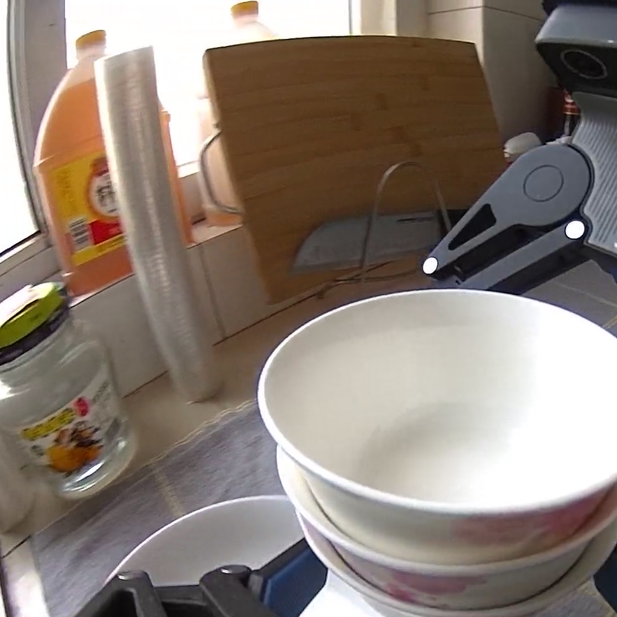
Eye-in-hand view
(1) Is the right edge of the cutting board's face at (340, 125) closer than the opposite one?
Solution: No
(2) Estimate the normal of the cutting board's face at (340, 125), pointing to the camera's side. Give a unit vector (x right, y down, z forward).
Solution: [0.45, -0.05, -0.89]
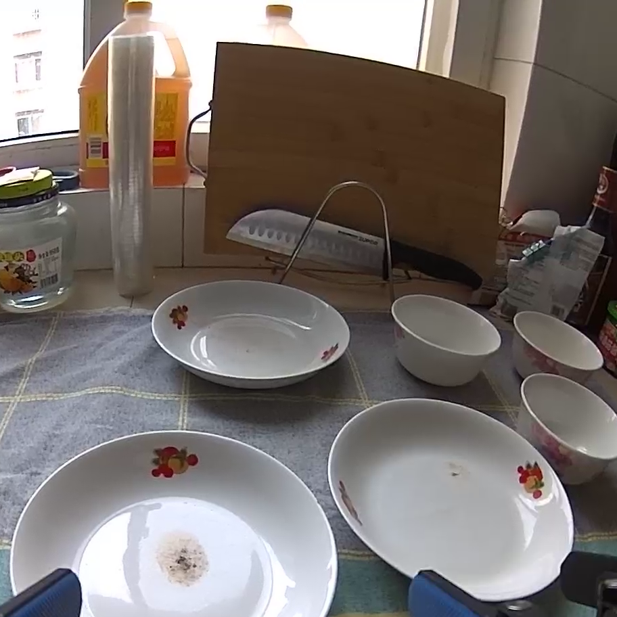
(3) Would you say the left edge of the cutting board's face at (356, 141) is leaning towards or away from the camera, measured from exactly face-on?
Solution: Towards the camera
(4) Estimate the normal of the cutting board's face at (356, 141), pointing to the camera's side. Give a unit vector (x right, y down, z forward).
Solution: [0.21, 0.15, -0.97]
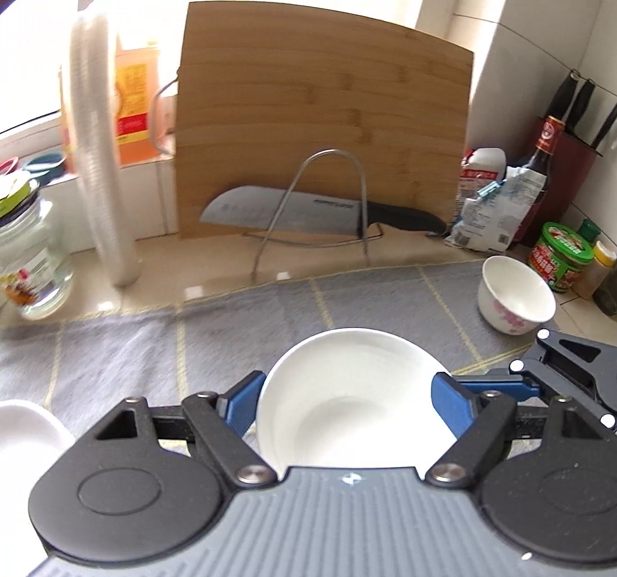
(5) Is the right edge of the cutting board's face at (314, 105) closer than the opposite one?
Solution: No
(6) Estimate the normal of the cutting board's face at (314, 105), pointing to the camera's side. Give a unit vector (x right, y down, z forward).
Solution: [0.32, 0.43, -0.84]
